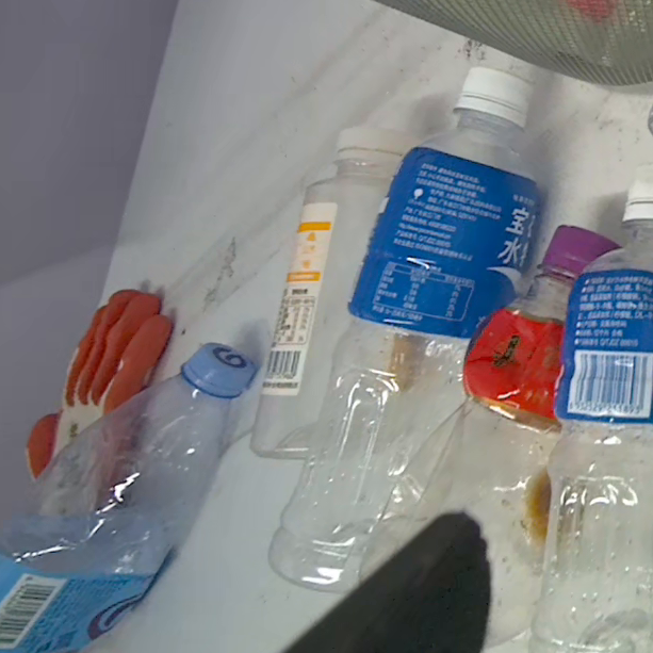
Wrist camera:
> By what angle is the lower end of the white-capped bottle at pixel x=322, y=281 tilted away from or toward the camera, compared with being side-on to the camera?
toward by 8°
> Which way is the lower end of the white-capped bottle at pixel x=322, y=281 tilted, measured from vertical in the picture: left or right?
left
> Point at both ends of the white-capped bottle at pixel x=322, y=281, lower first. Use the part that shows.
x=270, y=457 and x=369, y=124
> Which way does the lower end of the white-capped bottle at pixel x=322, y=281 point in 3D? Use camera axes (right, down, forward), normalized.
x=-0.20, y=0.98, z=-0.08
